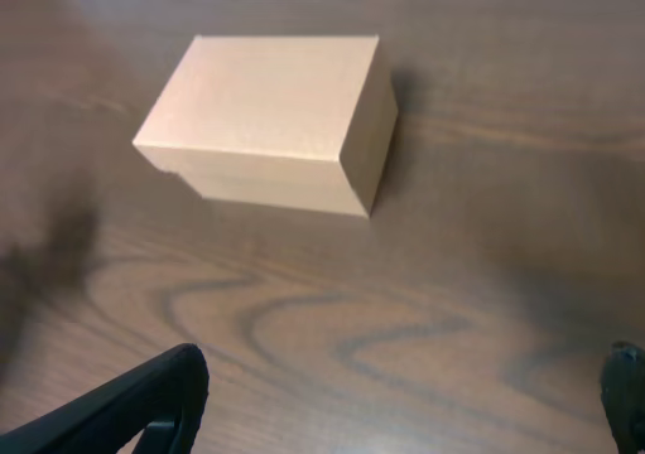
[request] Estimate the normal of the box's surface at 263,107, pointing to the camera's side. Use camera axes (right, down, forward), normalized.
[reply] [-0.33, -0.44, -0.83]
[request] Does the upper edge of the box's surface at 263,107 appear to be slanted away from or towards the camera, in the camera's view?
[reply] Away
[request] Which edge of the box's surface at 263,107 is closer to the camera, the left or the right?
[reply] Right
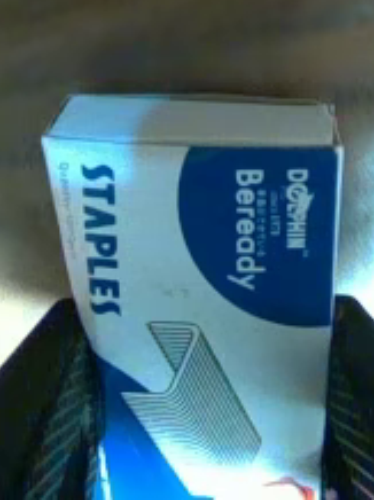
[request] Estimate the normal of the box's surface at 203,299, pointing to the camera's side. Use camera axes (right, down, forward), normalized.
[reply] [-0.07, 0.55, -0.83]
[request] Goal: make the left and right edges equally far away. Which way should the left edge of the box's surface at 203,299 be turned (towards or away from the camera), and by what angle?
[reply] Turn it towards the camera by 3 deg
